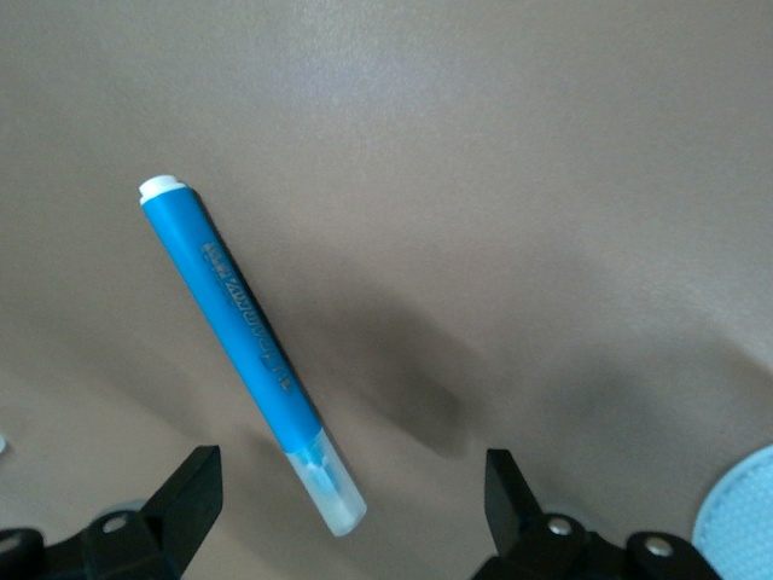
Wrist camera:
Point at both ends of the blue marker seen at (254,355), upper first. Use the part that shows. (155,177) and (353,528)
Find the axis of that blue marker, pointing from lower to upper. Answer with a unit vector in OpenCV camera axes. (-0.43, -0.88, -0.18)
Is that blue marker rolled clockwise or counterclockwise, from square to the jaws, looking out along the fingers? CCW.
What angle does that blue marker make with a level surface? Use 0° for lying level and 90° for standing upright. 1 deg.
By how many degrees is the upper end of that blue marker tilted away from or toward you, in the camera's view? 11 deg toward.
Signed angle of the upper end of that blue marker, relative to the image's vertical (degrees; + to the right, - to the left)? -29
